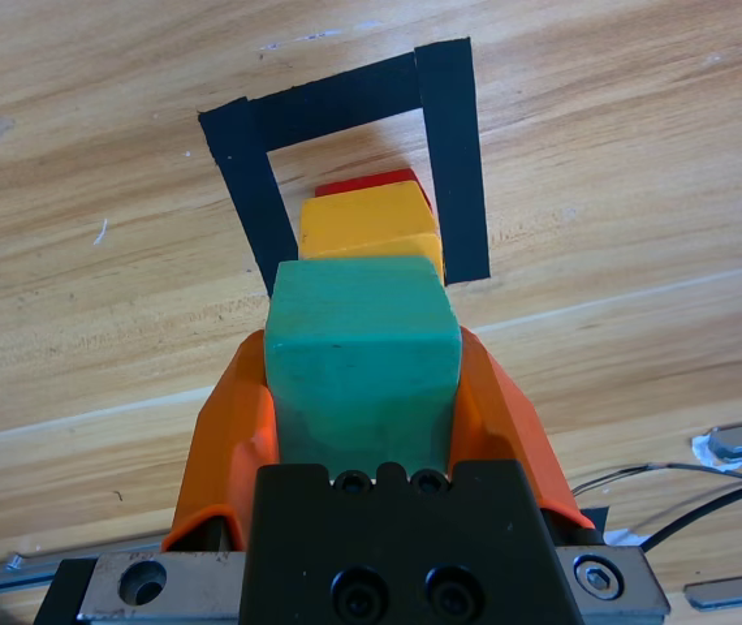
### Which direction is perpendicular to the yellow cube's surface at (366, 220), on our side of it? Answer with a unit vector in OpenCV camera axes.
x=-0.14, y=-0.81, z=-0.57

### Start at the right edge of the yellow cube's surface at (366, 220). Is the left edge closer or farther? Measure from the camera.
farther

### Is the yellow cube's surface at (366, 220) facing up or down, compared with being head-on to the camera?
up

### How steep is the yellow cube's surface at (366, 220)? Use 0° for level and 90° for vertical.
89°

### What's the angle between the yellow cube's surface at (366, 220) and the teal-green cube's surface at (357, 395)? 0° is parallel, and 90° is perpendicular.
86°

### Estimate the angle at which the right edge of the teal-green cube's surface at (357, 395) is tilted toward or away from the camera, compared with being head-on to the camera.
2° away from the camera

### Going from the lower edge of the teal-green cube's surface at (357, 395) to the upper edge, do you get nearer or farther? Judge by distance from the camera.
nearer

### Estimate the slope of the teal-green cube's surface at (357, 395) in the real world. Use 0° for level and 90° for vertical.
5°

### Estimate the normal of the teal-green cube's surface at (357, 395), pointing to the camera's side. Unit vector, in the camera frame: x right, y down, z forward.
x=0.05, y=0.50, z=-0.86

